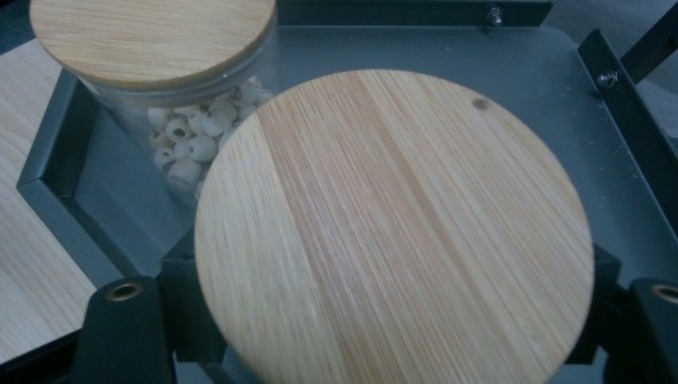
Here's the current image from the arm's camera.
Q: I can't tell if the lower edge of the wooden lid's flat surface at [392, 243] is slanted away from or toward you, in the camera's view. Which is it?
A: toward me
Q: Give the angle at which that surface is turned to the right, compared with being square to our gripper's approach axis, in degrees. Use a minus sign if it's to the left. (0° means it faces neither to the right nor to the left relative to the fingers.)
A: -2
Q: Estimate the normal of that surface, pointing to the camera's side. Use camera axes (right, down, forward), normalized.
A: x=-0.01, y=-0.44, z=-0.90
